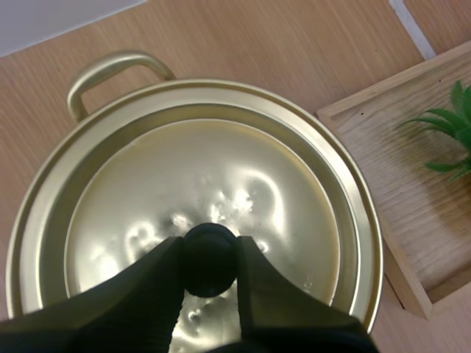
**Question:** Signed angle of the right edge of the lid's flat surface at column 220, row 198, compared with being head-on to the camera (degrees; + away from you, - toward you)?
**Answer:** 1

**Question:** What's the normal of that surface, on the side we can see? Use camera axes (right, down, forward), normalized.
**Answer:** [0.06, -0.05, -1.00]

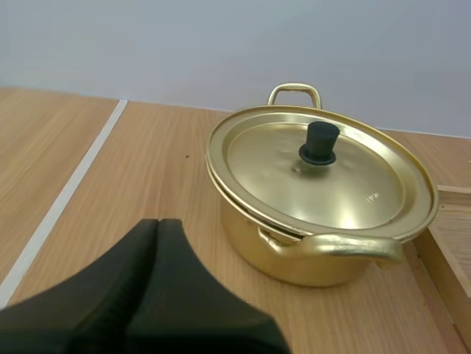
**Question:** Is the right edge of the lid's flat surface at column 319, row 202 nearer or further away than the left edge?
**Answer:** Further away.

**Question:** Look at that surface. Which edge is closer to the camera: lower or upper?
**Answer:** The lower edge.

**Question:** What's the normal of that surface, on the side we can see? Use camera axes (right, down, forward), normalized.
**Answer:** [0.13, -0.78, -0.62]

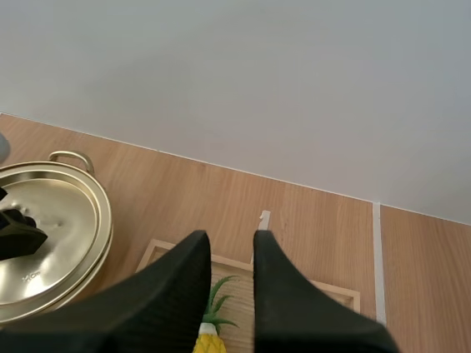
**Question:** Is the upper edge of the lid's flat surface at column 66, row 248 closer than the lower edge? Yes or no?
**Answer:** No.

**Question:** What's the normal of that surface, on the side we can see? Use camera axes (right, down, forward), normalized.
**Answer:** [0.09, -0.58, -0.81]

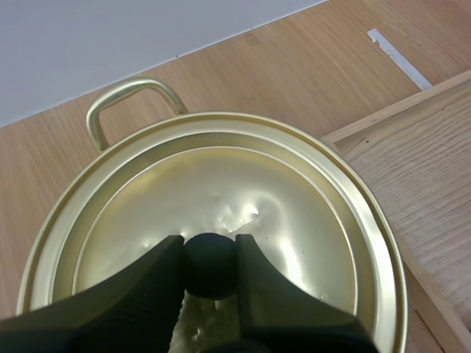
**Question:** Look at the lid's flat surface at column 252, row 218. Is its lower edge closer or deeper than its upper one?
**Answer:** Closer.

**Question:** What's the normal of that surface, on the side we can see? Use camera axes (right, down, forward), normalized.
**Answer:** [-0.04, -0.35, -0.94]

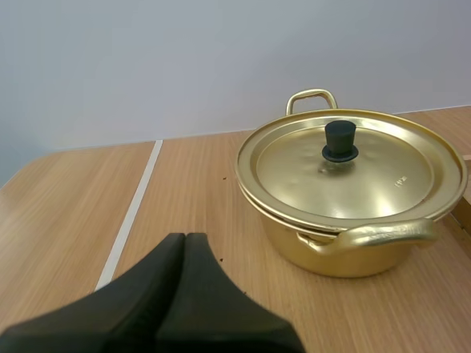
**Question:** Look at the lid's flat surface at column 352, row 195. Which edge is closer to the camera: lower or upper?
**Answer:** The lower edge.

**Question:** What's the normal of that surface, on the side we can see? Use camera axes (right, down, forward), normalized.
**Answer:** [-0.13, -0.79, -0.60]

